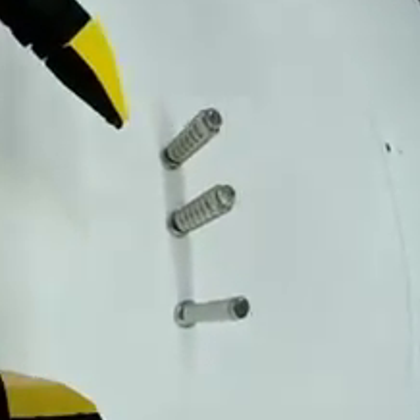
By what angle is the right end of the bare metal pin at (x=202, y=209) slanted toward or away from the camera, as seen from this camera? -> 54 degrees toward.
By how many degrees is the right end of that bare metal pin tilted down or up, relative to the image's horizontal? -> 29 degrees up.
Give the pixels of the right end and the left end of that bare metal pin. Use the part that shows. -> (x=234, y=191) and (x=169, y=228)
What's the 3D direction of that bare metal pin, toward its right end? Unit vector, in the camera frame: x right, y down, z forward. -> [0.55, -0.28, -0.79]
